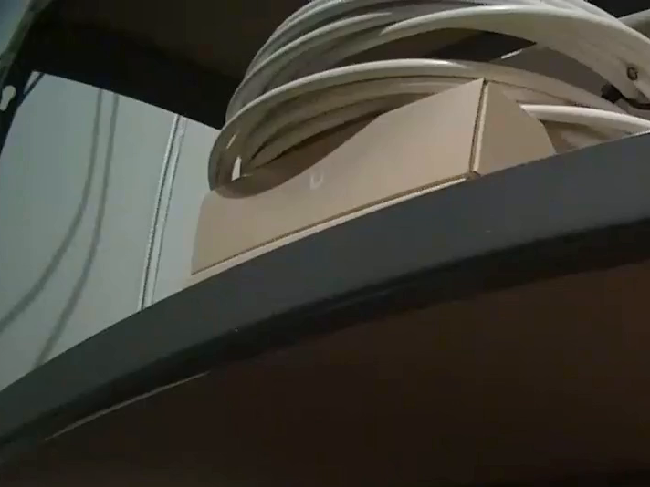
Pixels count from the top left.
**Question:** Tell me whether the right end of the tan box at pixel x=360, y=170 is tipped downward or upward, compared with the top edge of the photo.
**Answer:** up

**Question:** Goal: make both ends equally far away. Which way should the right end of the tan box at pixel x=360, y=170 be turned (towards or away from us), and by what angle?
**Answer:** turn it away from us by 42 degrees

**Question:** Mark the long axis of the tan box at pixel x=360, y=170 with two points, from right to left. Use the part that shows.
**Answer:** x=541, y=104 and x=183, y=255

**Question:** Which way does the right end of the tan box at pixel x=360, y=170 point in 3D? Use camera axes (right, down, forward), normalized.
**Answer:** x=0.67, y=-0.26, z=-0.69

